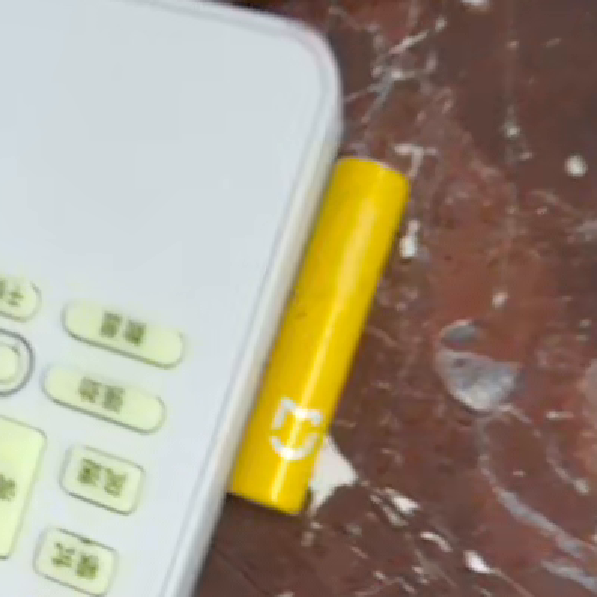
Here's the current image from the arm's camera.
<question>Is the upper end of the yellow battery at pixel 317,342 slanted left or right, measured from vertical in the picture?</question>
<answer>Right.</answer>
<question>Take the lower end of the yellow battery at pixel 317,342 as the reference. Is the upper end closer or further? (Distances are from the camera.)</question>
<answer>Further.</answer>
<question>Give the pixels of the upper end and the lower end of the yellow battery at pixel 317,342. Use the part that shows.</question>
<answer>379,164 and 259,505</answer>
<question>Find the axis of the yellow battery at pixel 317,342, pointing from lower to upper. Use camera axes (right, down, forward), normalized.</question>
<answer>[0.33, -0.91, 0.25]</answer>
